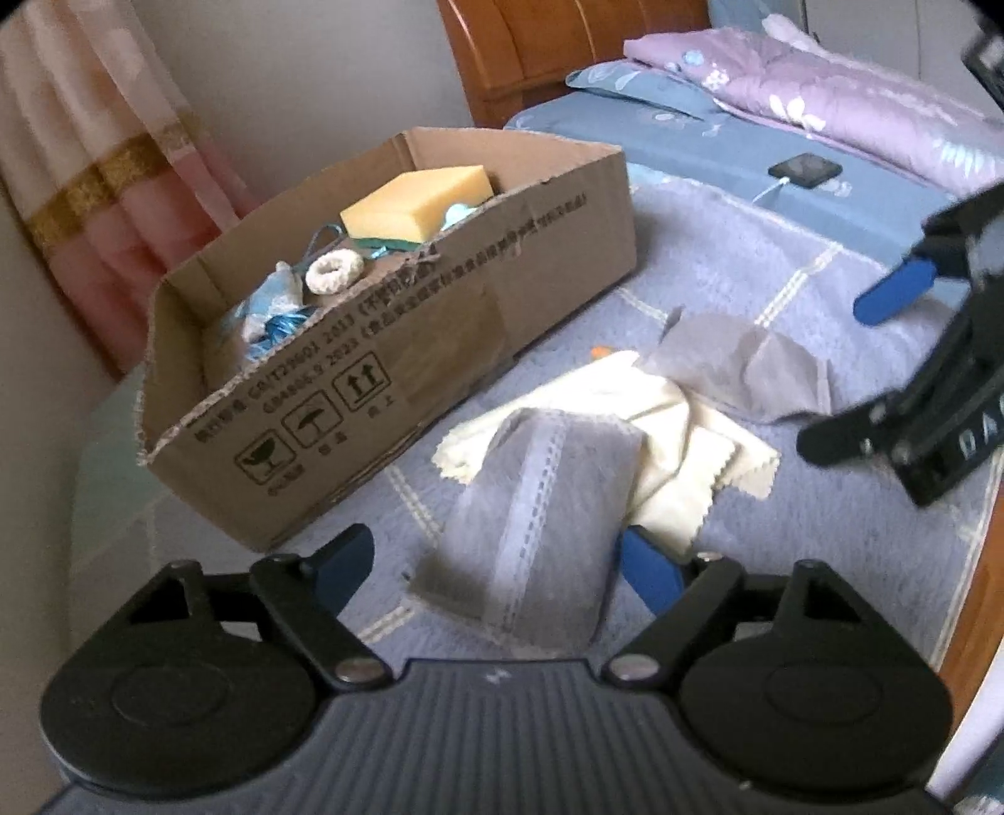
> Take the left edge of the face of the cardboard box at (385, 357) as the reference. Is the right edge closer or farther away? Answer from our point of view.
Farther away.
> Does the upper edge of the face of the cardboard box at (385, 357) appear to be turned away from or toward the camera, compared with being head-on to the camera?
Toward.
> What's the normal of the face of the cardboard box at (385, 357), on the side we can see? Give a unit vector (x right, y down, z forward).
(0.61, 0.48, -0.63)
